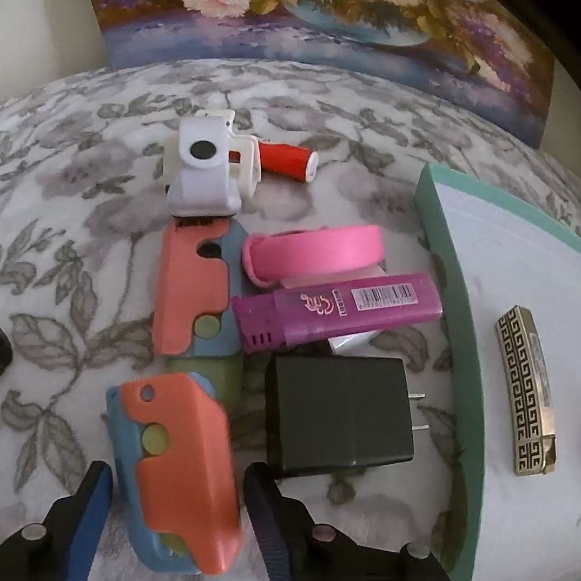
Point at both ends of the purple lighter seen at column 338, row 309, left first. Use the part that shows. column 235, row 329 and column 439, row 292
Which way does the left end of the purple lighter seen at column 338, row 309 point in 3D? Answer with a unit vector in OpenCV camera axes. (-0.95, 0.19, -0.24)
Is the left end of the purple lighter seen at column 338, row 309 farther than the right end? Nope.
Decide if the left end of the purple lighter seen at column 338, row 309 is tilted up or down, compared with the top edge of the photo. Down.
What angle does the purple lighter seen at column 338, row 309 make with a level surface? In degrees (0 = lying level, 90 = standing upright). 0°.
